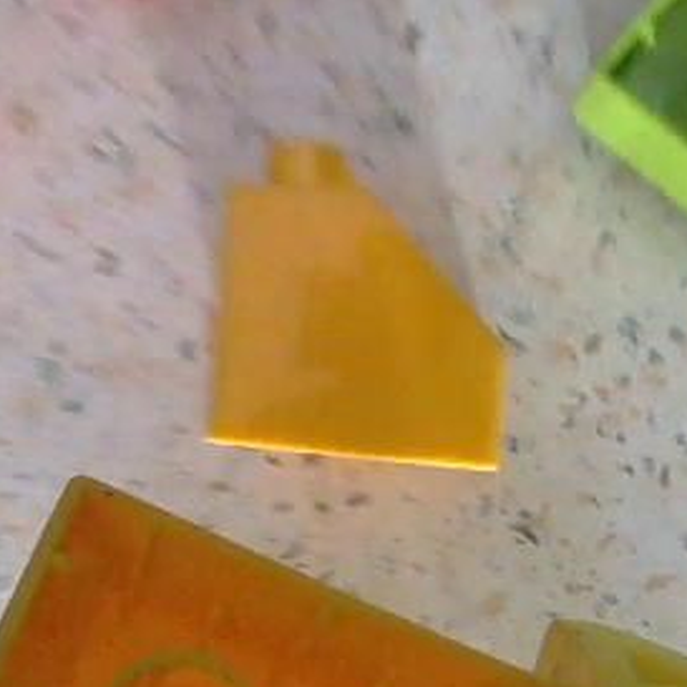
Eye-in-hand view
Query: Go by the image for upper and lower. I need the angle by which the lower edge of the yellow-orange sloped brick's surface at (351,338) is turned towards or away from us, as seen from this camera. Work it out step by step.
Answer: Normal (right, down, forward): [-0.08, -0.01, -1.00]
Result: 1° towards.
